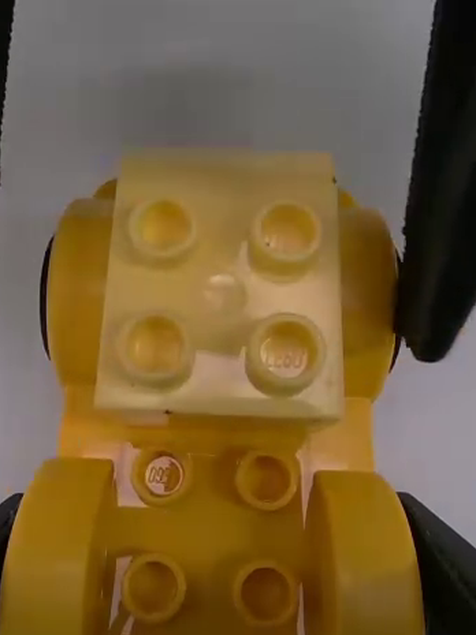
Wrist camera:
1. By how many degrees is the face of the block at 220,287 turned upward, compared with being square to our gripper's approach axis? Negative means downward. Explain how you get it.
Normal (right, down, forward): x=0.05, y=-0.29, z=-0.96
Fingers: x=-0.07, y=-0.41, z=0.91
Result: 41
